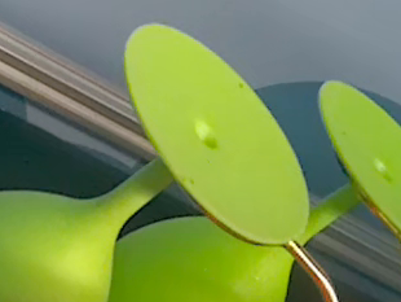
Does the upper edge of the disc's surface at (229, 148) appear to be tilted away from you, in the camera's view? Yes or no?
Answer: Yes.
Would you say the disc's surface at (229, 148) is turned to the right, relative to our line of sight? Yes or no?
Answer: Yes.
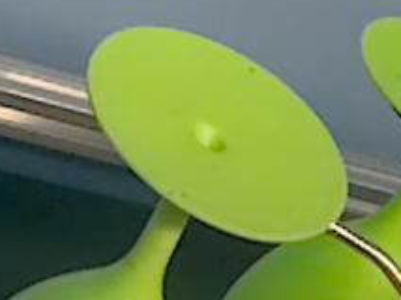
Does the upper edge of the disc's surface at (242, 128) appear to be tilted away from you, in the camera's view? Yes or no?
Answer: Yes.
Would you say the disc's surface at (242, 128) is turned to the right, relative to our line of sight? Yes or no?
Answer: Yes.
